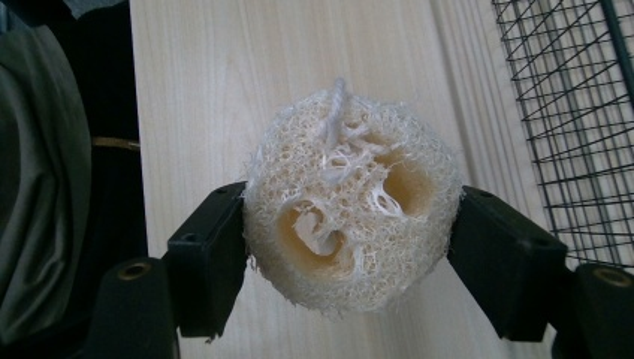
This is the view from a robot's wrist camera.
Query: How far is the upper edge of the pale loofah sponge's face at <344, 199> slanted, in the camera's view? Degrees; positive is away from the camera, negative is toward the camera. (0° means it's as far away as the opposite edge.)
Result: -10
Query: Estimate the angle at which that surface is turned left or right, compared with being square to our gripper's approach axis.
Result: right by 1°
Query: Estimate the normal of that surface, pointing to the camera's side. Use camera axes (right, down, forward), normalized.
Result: [0.02, 0.11, -0.99]
